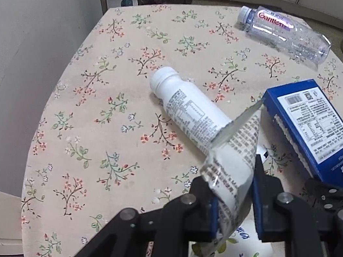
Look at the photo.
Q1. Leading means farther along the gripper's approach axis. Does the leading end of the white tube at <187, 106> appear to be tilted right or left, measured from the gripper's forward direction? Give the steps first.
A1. Ends: upper <156, 70>; lower <220, 142>
Axis, lower to upper (right, down, forward): [-0.58, -0.71, 0.40]
Fingers: [0.29, -0.35, 0.89]
Result: Left.

